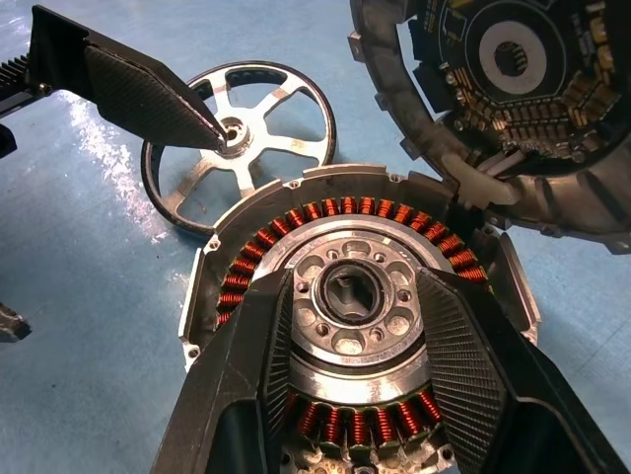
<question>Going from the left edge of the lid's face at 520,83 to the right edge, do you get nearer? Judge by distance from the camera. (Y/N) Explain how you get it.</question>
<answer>Normal (right, down, forward): [-0.77, 0.61, -0.18]
Result: Y</answer>
